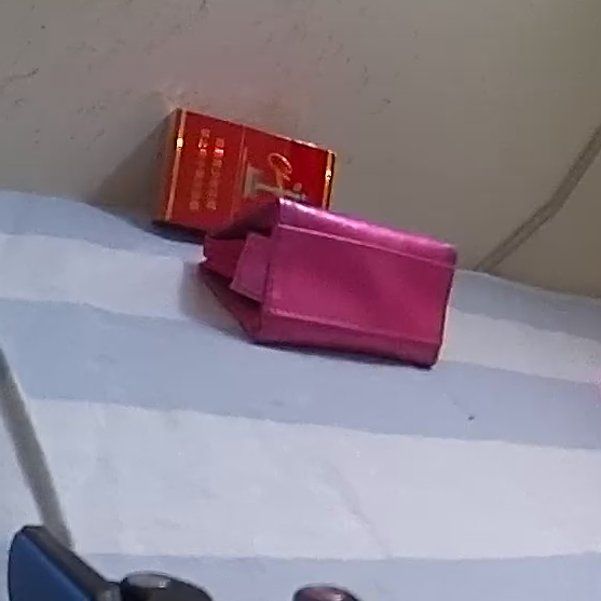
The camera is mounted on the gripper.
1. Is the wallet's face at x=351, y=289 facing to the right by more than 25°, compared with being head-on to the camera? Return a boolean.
true
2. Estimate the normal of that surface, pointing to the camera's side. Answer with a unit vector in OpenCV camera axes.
x=0.51, y=0.13, z=-0.85
